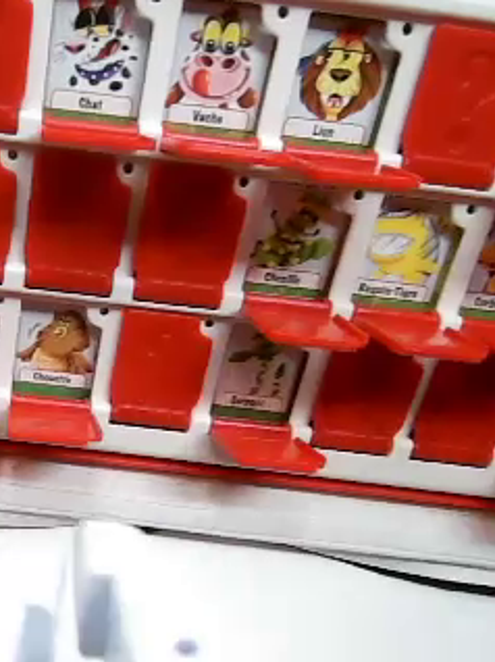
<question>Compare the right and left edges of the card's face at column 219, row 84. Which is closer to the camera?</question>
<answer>the left edge</answer>
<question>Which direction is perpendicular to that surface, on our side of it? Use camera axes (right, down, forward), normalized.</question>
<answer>[0.25, 0.35, -0.90]</answer>
